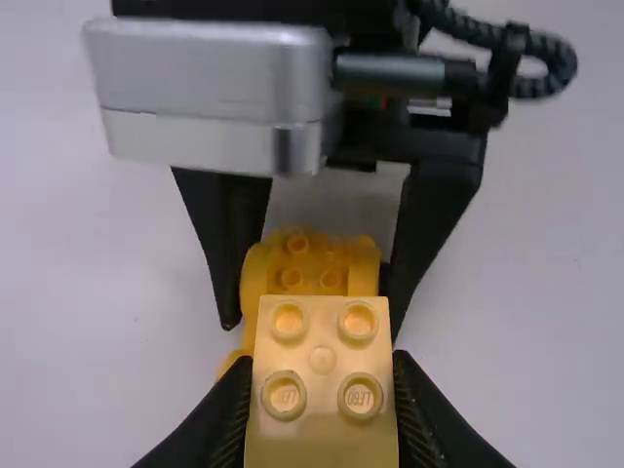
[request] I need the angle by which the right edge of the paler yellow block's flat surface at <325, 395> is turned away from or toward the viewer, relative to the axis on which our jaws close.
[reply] 0°
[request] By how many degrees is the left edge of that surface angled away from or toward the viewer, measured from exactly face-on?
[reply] 0°
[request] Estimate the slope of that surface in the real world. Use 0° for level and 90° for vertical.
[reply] 6°
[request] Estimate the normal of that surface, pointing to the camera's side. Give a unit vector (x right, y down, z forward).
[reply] [-0.03, -0.49, -0.87]
